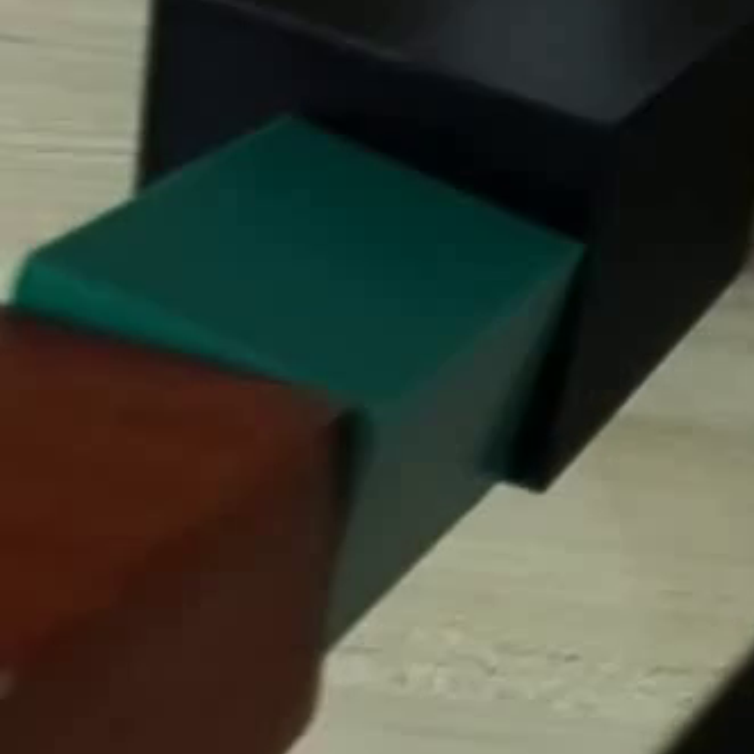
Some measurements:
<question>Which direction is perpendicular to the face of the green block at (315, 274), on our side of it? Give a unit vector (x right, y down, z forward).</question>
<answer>x=0.20, y=-0.74, z=-0.65</answer>
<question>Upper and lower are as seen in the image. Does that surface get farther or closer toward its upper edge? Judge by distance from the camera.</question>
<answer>Farther.</answer>
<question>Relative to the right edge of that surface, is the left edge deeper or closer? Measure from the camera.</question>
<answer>Closer.</answer>
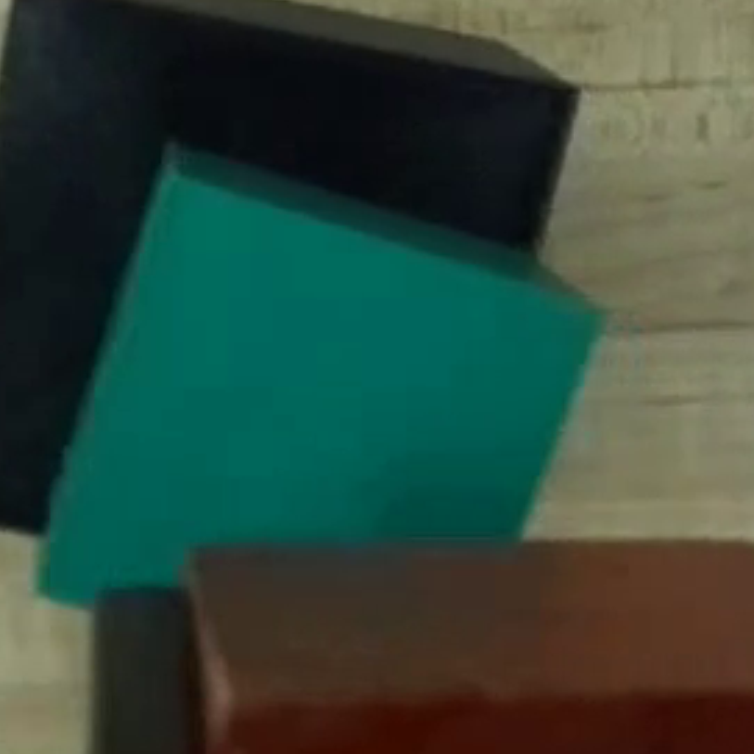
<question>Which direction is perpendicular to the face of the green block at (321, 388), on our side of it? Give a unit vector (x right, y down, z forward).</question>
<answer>x=0.08, y=0.18, z=-0.98</answer>
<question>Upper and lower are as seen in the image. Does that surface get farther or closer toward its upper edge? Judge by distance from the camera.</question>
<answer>Closer.</answer>
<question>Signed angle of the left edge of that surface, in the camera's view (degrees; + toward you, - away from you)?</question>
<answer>3</answer>
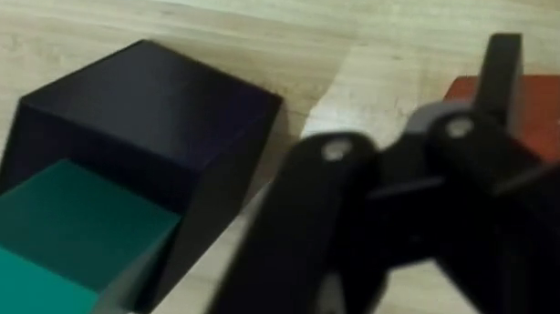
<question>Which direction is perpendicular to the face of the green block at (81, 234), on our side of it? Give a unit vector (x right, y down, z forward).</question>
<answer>x=0.38, y=-0.74, z=-0.55</answer>
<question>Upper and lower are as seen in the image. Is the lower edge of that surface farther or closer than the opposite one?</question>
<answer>Closer.</answer>
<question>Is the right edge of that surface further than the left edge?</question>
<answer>Yes.</answer>
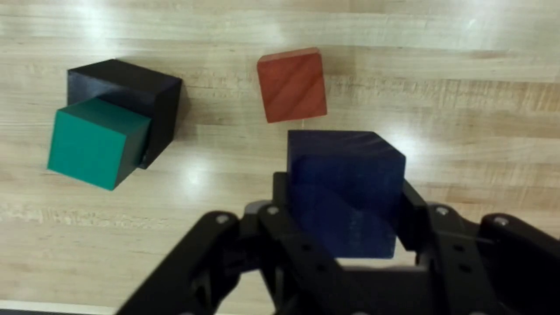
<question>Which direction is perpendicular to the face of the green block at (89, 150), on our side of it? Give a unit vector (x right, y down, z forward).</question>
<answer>x=-0.01, y=0.34, z=-0.94</answer>
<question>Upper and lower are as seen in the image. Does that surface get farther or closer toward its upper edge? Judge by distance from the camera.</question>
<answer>Closer.</answer>
